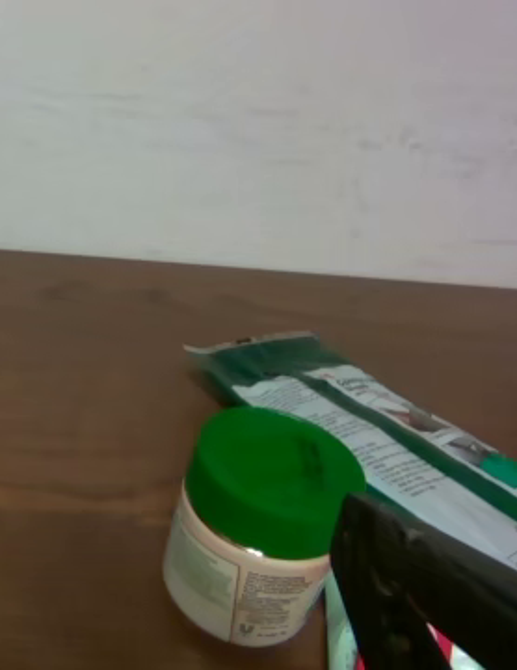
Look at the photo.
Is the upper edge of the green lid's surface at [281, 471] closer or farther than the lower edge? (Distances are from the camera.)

farther

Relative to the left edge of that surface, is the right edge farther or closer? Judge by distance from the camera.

farther

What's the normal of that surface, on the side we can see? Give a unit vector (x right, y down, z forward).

(0.25, -0.85, -0.46)

